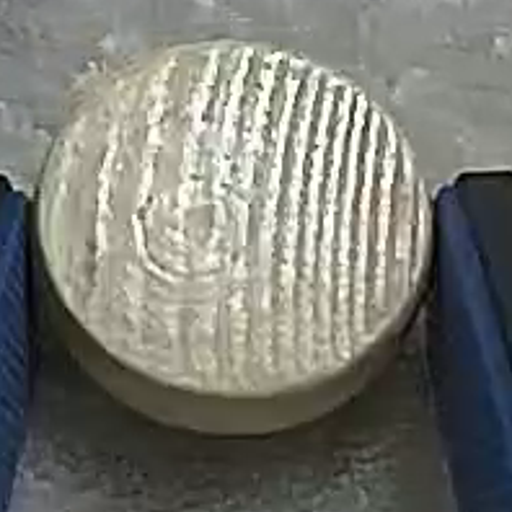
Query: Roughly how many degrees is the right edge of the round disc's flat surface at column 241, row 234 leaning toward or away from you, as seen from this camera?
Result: 2 degrees away from me
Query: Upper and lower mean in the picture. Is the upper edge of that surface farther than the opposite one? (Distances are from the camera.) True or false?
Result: true
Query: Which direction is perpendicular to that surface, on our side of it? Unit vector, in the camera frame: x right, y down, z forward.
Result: [0.05, -0.41, -0.91]
